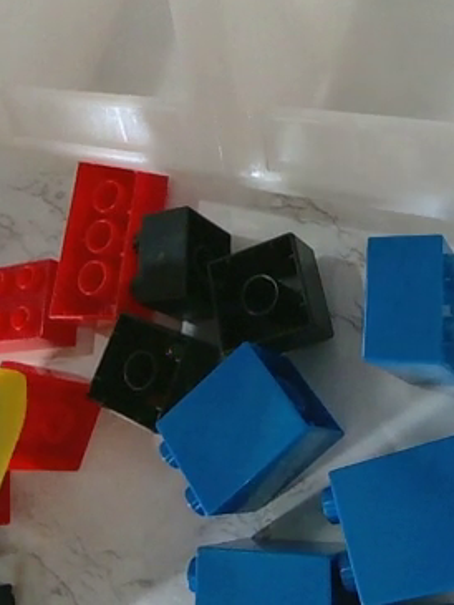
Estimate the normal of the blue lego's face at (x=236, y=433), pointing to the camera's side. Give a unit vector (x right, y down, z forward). [-0.47, -0.23, -0.86]
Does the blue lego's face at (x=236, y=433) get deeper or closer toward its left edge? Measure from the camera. Deeper
